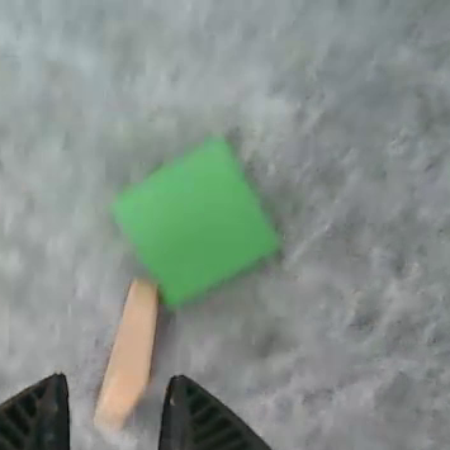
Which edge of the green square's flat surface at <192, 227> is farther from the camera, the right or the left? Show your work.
Normal (right, down, forward): [0.23, 0.02, -0.97]
Result: Right

